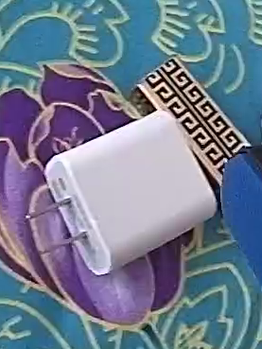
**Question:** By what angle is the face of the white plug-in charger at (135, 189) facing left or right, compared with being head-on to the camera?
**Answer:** Right by 20°.

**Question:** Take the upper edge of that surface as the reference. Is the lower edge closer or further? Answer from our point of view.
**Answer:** Closer.

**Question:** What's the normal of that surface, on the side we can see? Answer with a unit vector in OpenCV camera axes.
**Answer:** (0.33, -0.22, -0.92)

